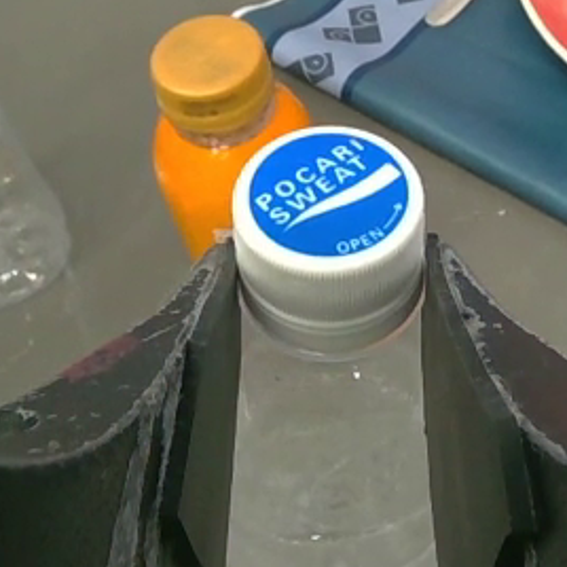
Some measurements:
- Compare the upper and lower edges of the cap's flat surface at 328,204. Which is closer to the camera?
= Lower
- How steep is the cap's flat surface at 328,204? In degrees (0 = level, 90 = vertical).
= 4°
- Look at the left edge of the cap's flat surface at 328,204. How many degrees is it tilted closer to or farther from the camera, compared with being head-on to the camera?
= Farther by 3°
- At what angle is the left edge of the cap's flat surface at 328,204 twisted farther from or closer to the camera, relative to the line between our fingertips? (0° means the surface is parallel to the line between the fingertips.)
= Farther by 2°
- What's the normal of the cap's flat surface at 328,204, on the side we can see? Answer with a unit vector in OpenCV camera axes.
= x=-0.09, y=-0.50, z=-0.86
